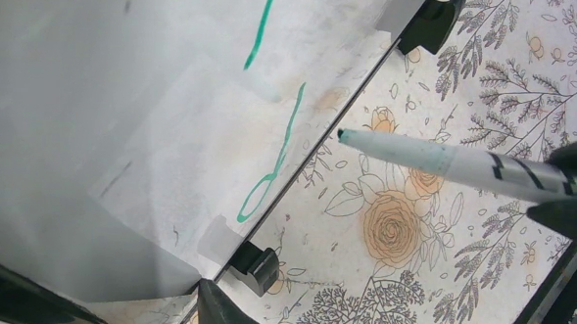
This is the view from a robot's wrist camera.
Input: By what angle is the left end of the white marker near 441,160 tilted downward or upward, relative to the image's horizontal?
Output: 14° upward.
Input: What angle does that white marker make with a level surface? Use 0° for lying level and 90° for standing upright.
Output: 44°.
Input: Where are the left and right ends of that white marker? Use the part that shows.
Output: 337,134 and 576,193
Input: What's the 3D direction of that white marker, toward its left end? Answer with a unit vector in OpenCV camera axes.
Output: [-0.91, -0.29, 0.29]
